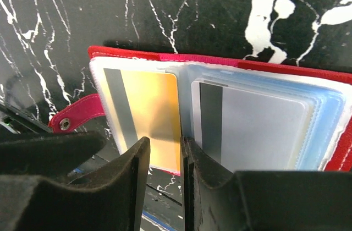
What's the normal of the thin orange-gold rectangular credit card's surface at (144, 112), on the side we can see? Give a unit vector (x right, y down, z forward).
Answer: x=-0.42, y=0.58, z=-0.70
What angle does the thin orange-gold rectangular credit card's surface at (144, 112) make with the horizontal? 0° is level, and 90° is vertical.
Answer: 5°.
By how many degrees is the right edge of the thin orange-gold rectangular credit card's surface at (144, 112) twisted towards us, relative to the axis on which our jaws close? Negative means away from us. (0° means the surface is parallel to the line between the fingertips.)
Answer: 26
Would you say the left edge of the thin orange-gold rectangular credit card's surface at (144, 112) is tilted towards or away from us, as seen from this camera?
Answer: Away.
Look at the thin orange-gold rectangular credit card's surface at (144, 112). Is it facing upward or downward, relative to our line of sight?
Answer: Down.
